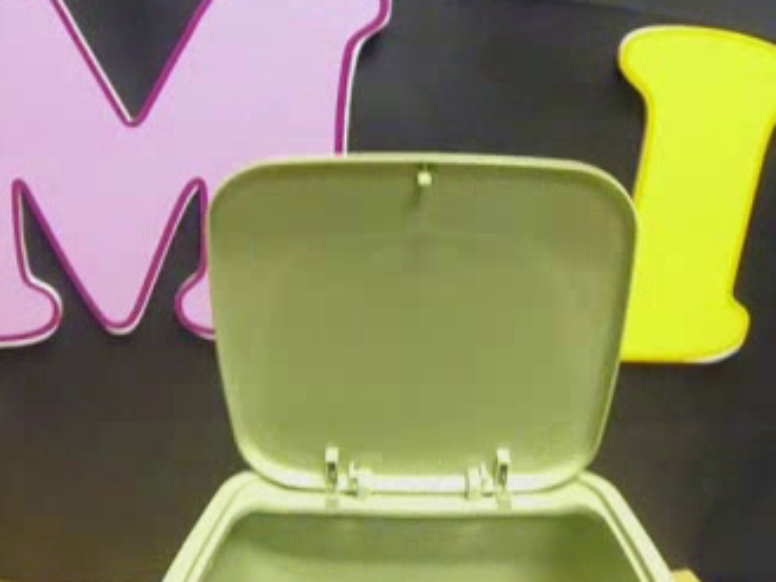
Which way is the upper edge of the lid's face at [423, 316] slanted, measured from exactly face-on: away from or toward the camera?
toward
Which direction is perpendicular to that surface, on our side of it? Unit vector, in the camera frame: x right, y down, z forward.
x=-0.02, y=0.34, z=-0.94
